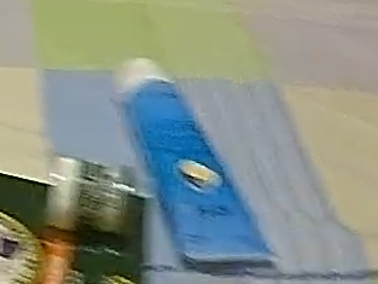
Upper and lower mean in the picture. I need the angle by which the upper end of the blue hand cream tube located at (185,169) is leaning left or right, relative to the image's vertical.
26 deg left.

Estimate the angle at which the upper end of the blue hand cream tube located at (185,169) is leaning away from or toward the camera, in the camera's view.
40 deg away from the camera.

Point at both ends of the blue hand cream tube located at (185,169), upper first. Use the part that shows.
(131,60) and (237,280)

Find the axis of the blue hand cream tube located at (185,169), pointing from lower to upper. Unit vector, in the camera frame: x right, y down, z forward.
[-0.34, -0.68, 0.65]

